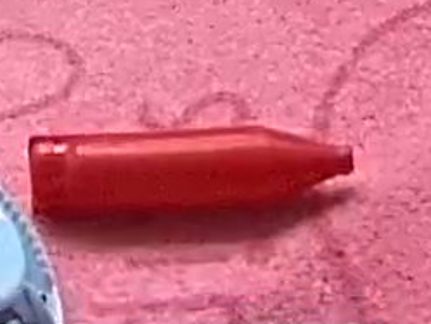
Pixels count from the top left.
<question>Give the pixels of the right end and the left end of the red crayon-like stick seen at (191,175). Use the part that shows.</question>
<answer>(355,163) and (27,181)</answer>
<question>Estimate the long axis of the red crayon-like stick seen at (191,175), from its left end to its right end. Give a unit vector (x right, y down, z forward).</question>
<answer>(1.00, -0.06, -0.07)</answer>
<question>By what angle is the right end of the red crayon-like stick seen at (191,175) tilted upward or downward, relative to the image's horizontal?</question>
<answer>3° up</answer>
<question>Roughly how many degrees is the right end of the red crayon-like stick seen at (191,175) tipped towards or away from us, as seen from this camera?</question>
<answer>5° towards</answer>
